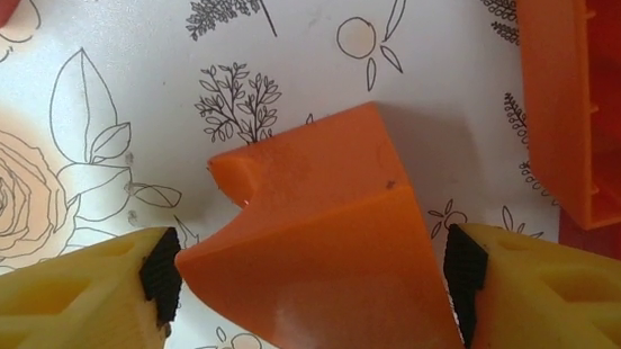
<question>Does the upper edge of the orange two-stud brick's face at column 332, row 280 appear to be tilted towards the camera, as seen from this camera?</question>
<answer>Yes.</answer>
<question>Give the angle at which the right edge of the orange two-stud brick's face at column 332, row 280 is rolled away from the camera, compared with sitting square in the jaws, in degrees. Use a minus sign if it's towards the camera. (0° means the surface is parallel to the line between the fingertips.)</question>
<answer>-2</answer>
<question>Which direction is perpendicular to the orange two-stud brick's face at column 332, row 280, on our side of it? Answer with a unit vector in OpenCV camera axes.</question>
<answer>[-0.02, 0.58, -0.82]</answer>
